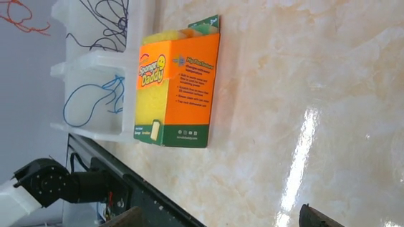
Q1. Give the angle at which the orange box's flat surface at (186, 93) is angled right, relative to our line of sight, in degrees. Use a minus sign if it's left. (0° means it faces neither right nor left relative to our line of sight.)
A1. 35

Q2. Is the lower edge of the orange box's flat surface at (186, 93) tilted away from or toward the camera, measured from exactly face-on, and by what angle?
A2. away from the camera by 1 degree

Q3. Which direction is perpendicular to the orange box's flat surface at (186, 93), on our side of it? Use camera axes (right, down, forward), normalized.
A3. x=0.62, y=0.06, z=-0.78

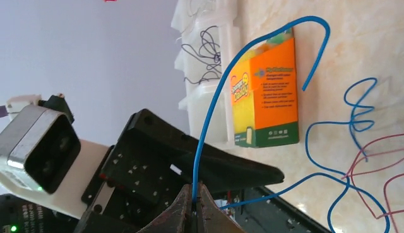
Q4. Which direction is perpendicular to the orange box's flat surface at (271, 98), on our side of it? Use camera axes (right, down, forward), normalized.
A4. x=0.25, y=-0.06, z=-0.97

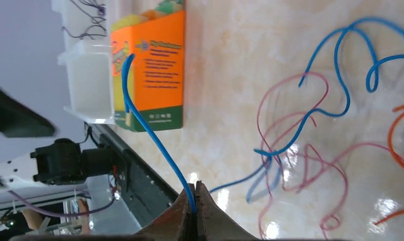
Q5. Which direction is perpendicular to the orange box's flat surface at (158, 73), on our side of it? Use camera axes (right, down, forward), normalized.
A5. x=0.59, y=0.15, z=-0.79

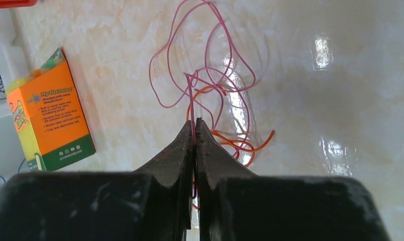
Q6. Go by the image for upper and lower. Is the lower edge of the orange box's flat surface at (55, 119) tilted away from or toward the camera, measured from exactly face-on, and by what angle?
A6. toward the camera by 7 degrees

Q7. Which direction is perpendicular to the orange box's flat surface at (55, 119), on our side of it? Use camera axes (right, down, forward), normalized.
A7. x=0.73, y=-0.13, z=-0.67

